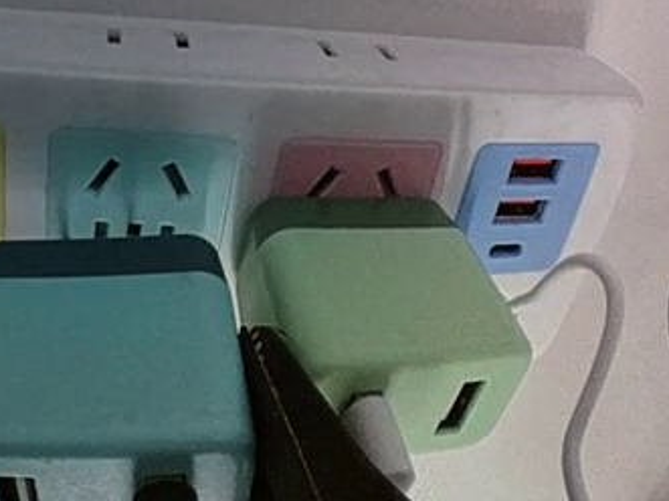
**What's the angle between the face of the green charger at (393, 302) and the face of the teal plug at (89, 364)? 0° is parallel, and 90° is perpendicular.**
5 deg

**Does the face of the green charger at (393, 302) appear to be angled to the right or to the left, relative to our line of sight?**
Right

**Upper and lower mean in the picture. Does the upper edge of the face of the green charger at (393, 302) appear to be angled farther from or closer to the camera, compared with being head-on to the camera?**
Farther

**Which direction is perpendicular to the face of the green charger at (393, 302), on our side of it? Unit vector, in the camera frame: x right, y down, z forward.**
[0.22, -0.78, -0.59]

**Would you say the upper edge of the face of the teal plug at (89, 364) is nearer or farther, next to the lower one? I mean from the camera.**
Farther

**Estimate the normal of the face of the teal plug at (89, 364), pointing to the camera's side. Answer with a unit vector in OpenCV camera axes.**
[0.14, -0.77, -0.62]

